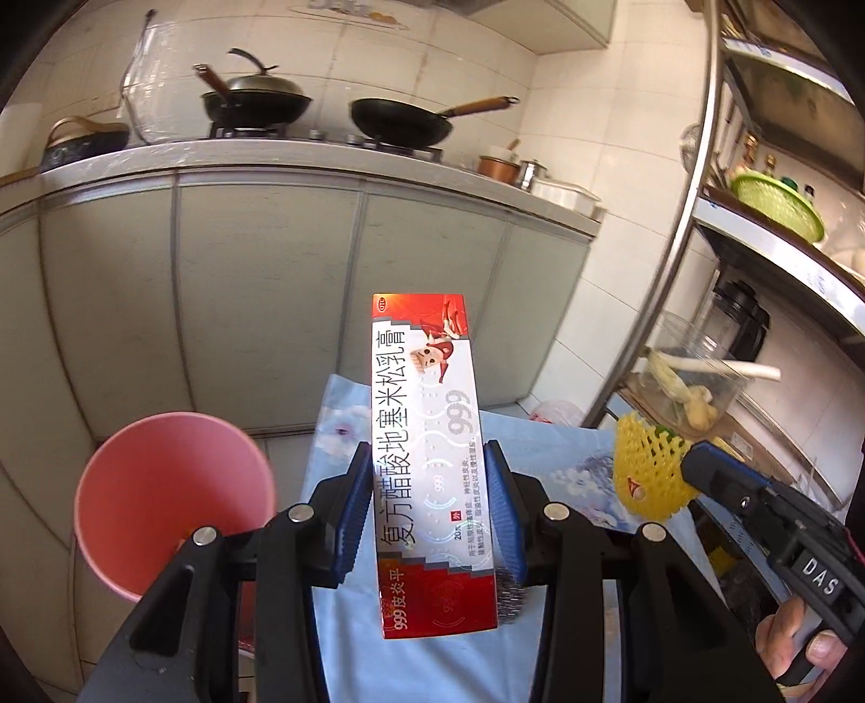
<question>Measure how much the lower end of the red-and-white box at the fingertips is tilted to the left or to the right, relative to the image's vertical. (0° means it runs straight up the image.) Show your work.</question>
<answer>Ends: lower (440, 635); upper (414, 291)
Result: 4° right</answer>
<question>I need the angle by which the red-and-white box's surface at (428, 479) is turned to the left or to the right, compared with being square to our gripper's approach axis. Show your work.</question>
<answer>Normal (right, down, forward): [0.06, -0.46, -0.89]
Fingers: [-0.02, -0.22, 0.98]
Result: 3° right</answer>
